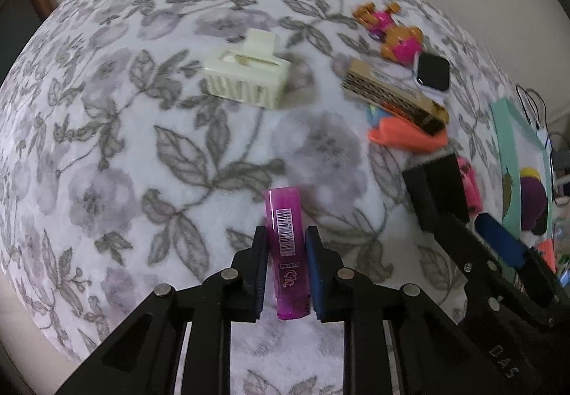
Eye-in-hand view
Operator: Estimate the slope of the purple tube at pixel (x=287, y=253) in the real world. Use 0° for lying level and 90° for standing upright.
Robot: 5°
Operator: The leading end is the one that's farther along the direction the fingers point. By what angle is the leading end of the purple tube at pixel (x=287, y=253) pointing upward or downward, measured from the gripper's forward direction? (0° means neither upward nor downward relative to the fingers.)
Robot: 68° upward
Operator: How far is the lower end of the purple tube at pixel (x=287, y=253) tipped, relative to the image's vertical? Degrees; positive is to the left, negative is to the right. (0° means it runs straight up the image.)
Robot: -6
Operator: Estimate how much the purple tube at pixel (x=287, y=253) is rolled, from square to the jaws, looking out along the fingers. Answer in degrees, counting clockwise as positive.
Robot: -7
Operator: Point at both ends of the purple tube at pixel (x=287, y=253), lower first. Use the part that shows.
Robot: (x=295, y=318) and (x=280, y=188)
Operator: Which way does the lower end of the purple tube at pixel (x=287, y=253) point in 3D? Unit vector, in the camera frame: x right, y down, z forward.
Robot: [0.11, 0.99, -0.02]
